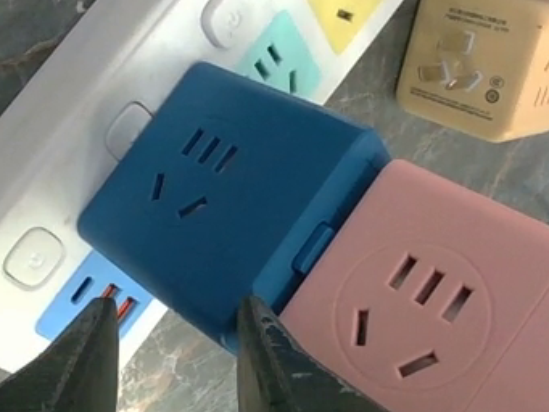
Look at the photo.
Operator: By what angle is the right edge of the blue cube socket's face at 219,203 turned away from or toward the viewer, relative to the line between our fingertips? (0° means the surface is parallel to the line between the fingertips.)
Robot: 30 degrees toward the viewer
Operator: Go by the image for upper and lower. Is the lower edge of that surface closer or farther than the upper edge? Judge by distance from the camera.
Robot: closer
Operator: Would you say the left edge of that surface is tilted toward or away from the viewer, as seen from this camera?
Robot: away from the viewer
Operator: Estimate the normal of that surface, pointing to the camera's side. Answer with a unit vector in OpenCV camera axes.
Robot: (-0.40, -0.45, -0.80)
